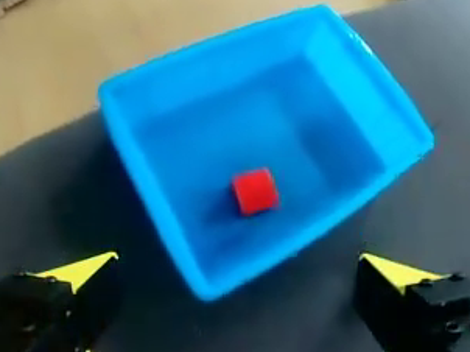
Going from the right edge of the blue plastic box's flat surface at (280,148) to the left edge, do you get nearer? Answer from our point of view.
Yes.
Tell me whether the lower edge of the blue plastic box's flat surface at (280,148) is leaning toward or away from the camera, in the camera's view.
Toward the camera.
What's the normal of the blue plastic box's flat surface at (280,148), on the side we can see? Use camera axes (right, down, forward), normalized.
(0.14, -0.30, -0.94)
